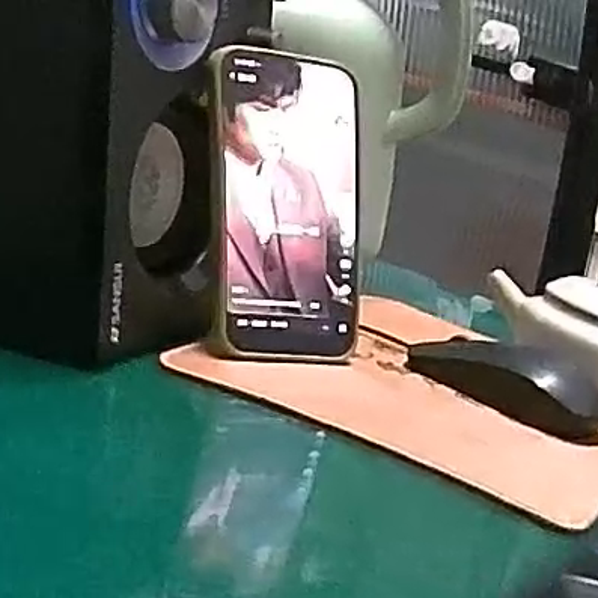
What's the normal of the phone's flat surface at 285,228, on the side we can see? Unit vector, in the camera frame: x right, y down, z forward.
x=0.49, y=0.09, z=-0.86

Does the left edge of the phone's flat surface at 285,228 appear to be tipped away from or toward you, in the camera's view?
toward

